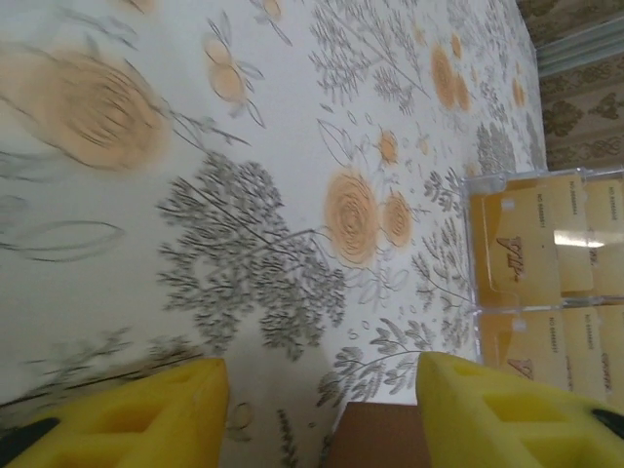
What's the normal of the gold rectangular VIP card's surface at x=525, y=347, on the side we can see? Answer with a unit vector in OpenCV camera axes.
[-0.26, -0.02, -0.97]
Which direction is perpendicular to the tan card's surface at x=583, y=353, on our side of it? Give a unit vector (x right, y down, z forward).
[0.00, -0.07, -1.00]
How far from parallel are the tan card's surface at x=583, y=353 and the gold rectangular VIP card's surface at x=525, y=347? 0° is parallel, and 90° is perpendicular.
15°
